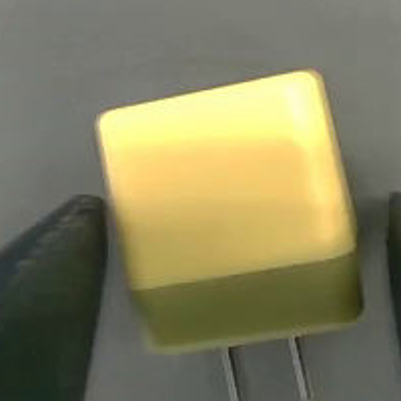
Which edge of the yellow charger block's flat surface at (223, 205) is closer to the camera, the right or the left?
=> the right edge
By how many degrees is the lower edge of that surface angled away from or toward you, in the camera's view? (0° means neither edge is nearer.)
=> away from me by 9°
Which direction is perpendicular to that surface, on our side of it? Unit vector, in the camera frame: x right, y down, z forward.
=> [-0.19, 0.14, -0.97]
